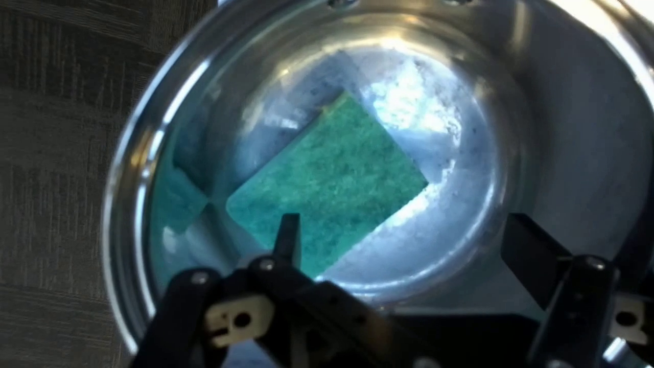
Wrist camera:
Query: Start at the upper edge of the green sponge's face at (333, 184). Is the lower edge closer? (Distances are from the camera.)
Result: Nope.
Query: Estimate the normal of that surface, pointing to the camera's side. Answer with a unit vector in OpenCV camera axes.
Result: x=0.07, y=0.28, z=-0.96
